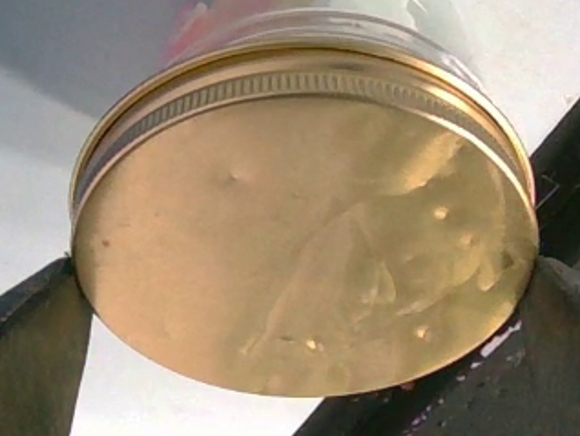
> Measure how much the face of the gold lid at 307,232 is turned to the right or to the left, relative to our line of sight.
1 deg to the left
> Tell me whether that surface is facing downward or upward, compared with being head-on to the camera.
downward
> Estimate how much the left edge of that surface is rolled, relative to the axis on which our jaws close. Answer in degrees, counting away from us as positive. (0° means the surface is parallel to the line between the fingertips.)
0
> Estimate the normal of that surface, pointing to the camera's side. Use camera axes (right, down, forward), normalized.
(-0.03, 0.64, -0.76)
